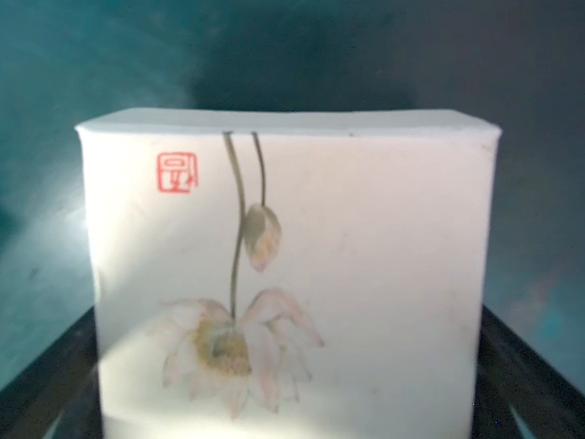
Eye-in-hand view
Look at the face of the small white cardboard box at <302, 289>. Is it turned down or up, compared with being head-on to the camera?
Down.
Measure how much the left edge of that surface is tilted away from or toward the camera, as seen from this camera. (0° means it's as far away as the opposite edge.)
4° toward the camera.
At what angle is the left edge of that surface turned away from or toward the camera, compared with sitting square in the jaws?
0°.
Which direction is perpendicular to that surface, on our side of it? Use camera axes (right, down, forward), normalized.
x=0.04, y=0.34, z=-0.94
